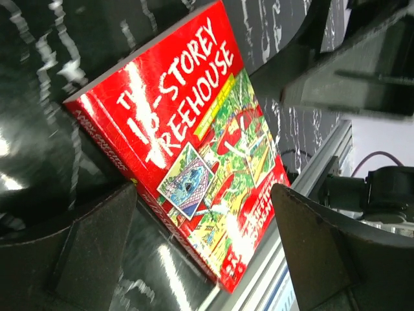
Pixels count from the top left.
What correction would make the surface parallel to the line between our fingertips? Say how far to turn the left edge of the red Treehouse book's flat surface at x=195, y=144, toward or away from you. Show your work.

Normal (right, down, forward): [0.75, 0.07, -0.66]
Line between the fingertips: [1.00, 0.01, 0.00]
Result: turn it 49° away from me

